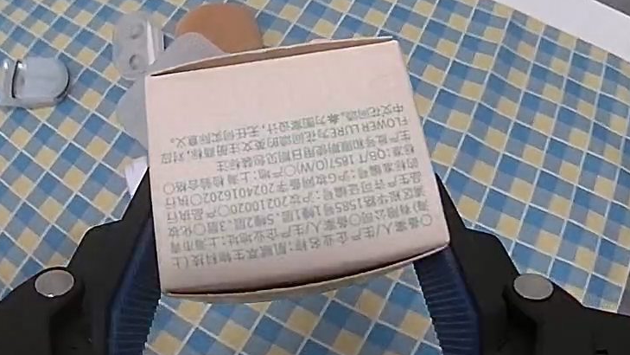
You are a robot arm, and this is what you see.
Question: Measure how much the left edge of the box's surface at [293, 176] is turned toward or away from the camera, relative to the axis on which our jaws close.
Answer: 1° toward

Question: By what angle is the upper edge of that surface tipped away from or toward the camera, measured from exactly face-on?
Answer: 14° away

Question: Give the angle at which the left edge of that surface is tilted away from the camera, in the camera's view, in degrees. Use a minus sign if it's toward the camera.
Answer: -2

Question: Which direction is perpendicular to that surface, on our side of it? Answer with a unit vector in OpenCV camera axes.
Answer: x=0.06, y=-0.25, z=-0.97

